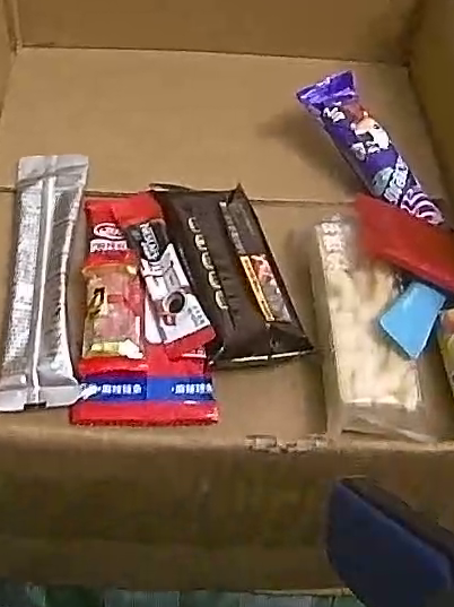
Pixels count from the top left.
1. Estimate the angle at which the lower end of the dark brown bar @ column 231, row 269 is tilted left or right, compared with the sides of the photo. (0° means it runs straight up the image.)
Right by 22 degrees
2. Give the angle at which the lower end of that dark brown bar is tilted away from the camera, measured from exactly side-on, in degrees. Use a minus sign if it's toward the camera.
-34
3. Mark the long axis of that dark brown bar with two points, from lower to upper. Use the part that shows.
column 271, row 371 and column 190, row 168
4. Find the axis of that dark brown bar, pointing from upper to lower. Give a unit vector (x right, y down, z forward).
x=0.30, y=0.80, z=-0.52
